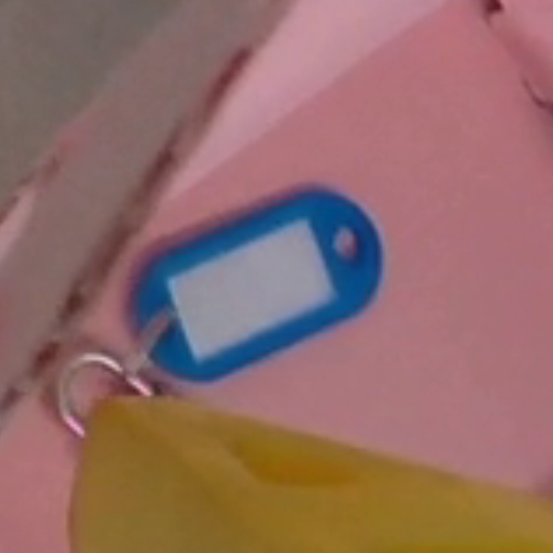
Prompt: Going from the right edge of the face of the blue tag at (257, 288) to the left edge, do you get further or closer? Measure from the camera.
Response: Closer.

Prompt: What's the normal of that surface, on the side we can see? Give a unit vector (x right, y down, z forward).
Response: x=0.63, y=0.06, z=-0.78

